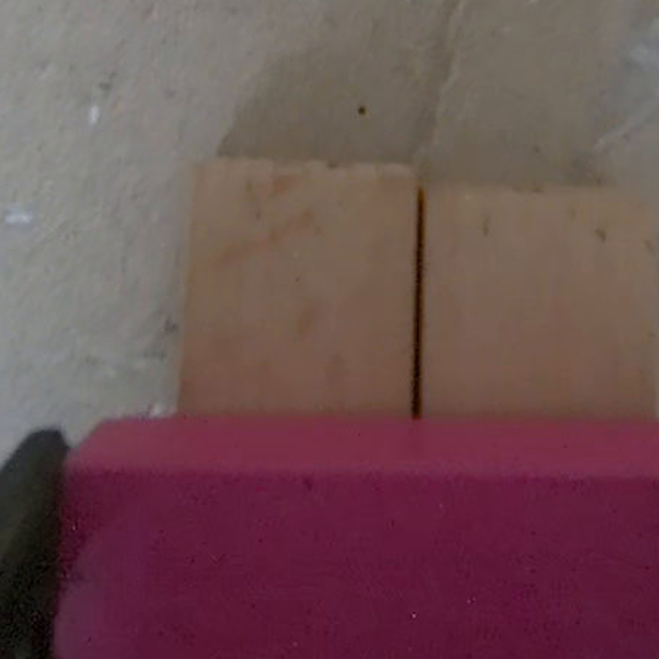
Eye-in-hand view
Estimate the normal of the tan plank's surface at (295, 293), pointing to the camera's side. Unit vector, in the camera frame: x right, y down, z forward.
x=-0.02, y=0.20, z=-0.98
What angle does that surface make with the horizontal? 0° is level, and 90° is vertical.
1 degree
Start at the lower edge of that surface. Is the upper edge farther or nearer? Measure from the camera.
Nearer
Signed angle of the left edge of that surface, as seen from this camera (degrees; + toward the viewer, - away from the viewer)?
-3
